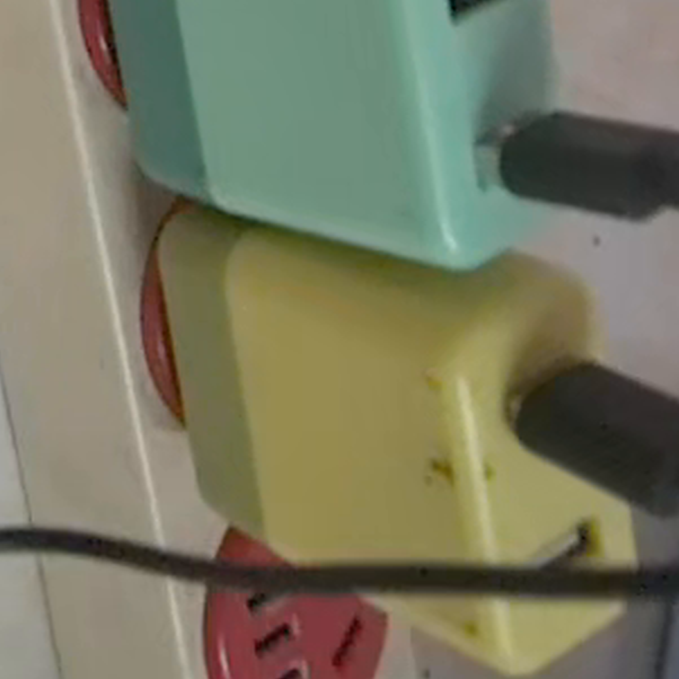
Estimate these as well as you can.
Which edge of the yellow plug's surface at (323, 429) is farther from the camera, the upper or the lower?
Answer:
Lower
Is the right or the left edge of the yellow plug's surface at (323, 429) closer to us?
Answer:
Right
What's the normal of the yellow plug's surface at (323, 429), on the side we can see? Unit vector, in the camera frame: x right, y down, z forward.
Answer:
[-0.62, 0.37, -0.69]
